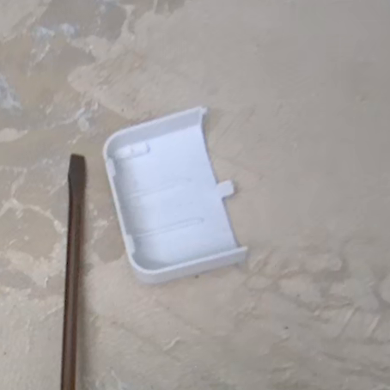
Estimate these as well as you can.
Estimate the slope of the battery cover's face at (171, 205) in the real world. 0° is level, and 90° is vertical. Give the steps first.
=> Normal (right, down, forward): [0.12, -0.50, -0.86]
Up: [0.04, -0.53, -0.85]
Result: 5°
